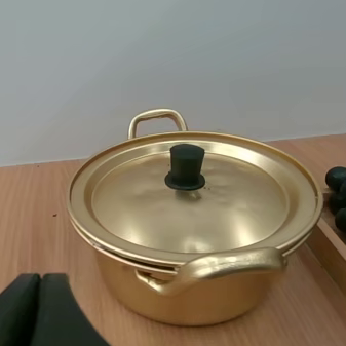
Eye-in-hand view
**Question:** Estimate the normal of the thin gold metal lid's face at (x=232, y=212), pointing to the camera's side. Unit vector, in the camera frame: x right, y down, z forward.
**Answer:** (0.03, -0.85, -0.52)

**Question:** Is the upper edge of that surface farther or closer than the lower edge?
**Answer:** farther

